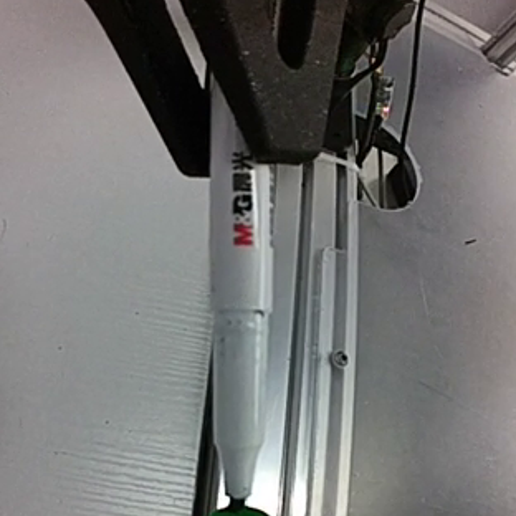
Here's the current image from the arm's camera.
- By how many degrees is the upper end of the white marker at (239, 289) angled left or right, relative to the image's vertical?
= 1° left
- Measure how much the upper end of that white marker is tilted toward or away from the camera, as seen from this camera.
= 4° away from the camera
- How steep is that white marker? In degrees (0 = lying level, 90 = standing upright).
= 18°
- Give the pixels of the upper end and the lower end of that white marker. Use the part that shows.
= (234, 81) and (245, 498)
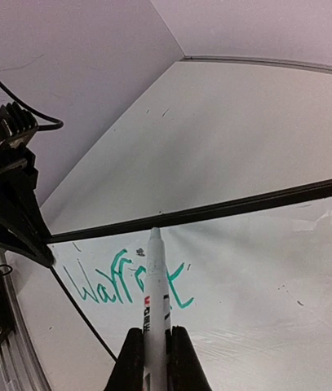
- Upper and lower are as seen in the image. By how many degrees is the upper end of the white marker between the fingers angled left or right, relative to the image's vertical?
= 1° right
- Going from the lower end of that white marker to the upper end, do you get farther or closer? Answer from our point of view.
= farther
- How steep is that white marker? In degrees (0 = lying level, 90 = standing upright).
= 17°
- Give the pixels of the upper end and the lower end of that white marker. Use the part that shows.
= (157, 228) and (155, 390)
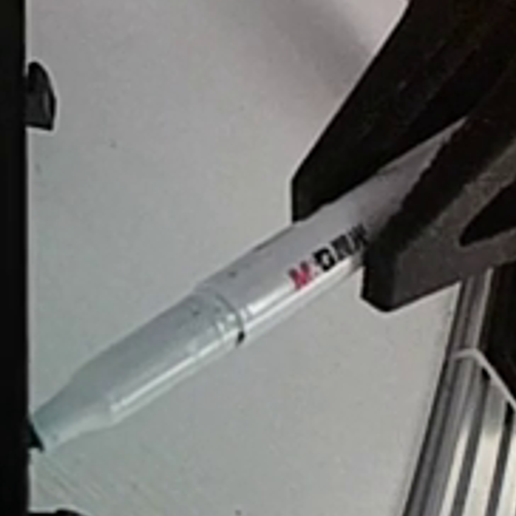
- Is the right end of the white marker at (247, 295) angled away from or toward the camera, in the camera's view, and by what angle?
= 33° away from the camera
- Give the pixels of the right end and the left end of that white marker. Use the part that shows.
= (457, 143) and (37, 445)
